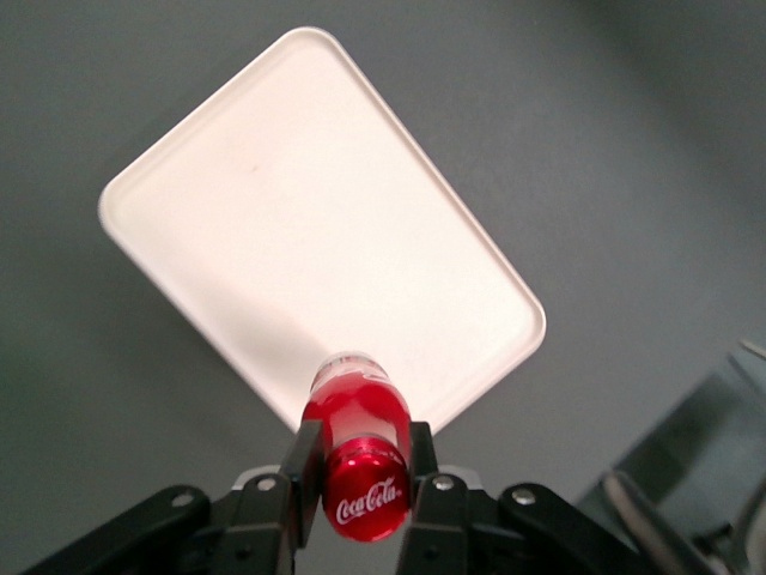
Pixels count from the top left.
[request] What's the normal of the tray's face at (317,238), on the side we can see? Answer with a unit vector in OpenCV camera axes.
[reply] x=0.11, y=0.12, z=-0.99
